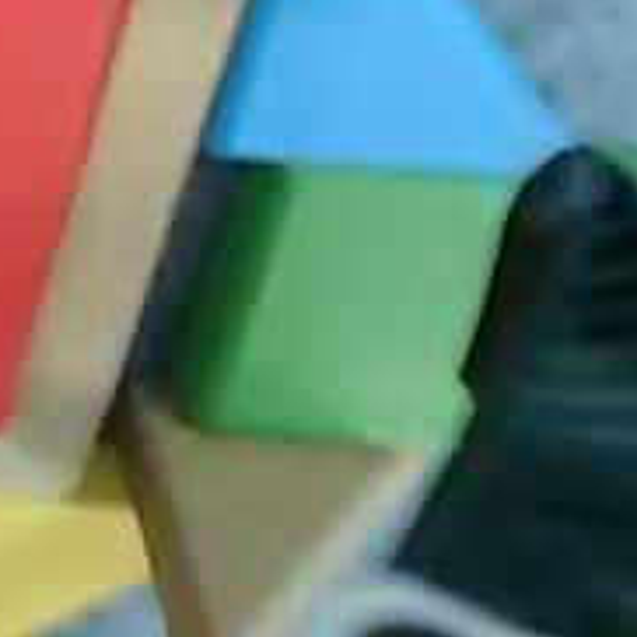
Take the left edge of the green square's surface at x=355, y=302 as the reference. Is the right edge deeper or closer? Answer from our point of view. deeper
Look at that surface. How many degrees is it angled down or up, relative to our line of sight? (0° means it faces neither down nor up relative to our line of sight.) 48° down
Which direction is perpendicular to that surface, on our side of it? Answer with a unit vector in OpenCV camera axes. (0.27, 0.72, -0.64)
